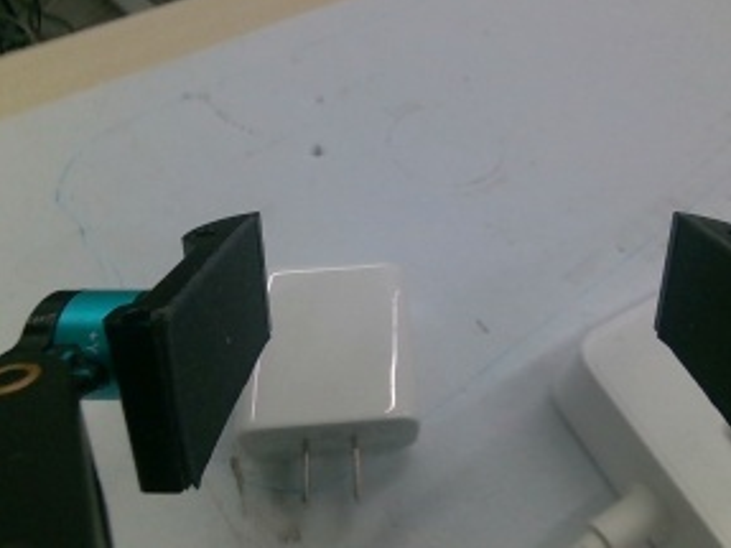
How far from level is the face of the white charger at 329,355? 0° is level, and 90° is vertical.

2 degrees.

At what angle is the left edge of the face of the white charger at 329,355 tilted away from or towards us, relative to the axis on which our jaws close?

5 degrees towards.

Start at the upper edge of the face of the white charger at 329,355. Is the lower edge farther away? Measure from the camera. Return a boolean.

False

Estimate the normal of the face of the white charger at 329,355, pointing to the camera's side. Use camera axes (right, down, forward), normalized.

[0.01, -0.56, -0.83]

